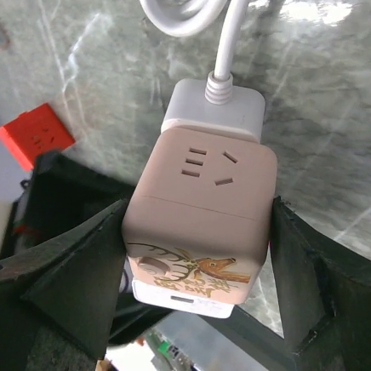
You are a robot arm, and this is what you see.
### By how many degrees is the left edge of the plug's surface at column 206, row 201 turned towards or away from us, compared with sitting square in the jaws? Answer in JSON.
{"direction": "towards", "degrees": 4}

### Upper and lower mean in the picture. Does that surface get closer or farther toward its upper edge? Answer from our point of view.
Farther

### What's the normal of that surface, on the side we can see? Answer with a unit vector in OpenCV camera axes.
[0.00, -0.54, -0.84]

